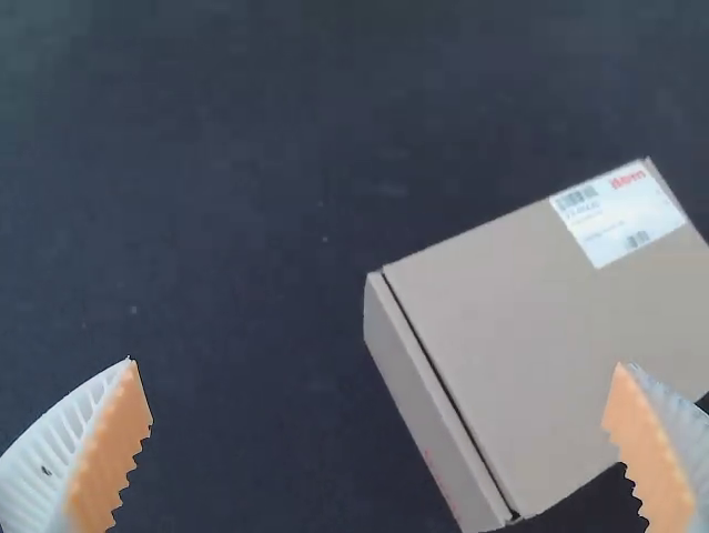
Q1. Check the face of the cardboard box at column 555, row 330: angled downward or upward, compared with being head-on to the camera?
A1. up

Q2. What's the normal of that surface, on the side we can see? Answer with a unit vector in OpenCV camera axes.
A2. x=0.01, y=-0.43, z=-0.90

